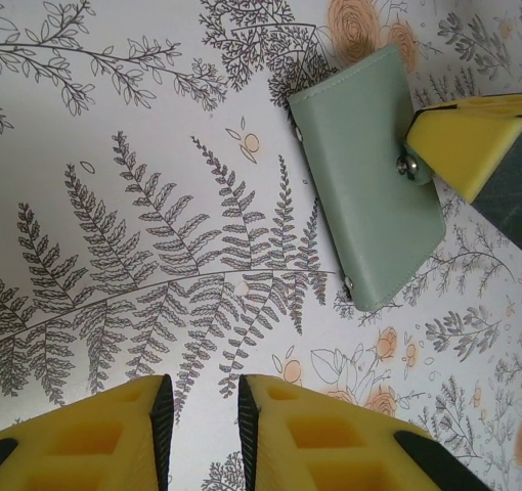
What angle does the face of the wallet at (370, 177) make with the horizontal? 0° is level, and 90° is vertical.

3°.

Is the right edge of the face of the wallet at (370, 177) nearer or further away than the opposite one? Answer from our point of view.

Further away.

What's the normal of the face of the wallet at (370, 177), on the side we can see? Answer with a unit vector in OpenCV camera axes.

x=0.64, y=0.07, z=-0.76

